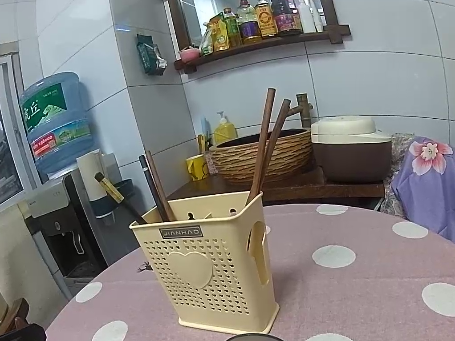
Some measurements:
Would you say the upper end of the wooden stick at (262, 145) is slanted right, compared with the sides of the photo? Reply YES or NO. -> YES
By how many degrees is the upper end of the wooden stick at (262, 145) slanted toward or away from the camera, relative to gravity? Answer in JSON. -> {"direction": "away", "degrees": 14}
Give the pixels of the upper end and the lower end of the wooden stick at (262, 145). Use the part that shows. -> (272, 88) and (253, 204)
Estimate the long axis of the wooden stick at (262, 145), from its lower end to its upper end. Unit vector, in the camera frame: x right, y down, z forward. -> (0.13, -0.99, 0.00)
